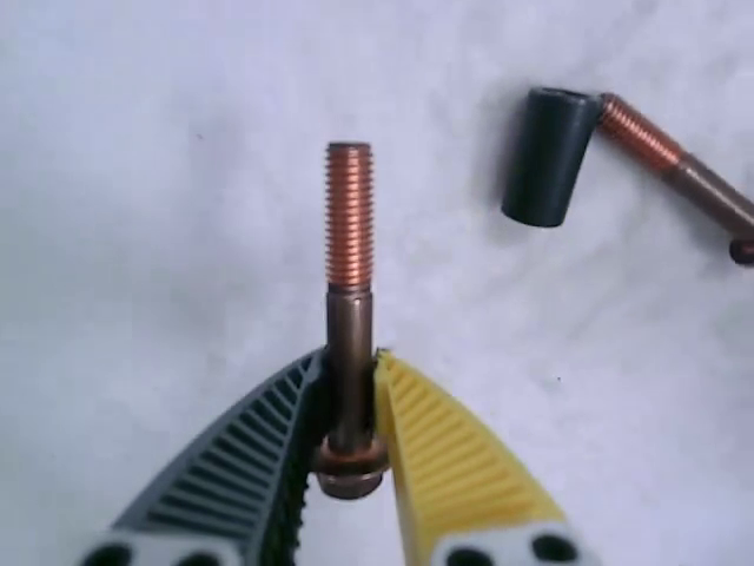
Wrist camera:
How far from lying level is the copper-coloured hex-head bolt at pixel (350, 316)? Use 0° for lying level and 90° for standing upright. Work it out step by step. Ends: upper (349, 143); lower (351, 498)
Axis, lower to upper (right, down, forward): x=0.01, y=-0.96, z=-0.28
Up: x=0.05, y=0.53, z=-0.85
Result: 16°
